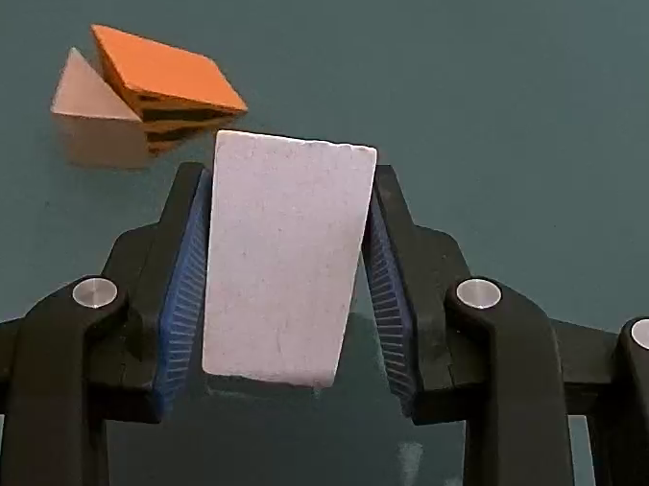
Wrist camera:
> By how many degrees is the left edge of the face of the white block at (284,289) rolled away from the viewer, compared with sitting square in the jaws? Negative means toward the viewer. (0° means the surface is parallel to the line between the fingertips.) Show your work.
Normal (right, down, forward): (0.03, 0.51, -0.86)
Line between the fingertips: (1.00, -0.01, 0.09)
Result: 3
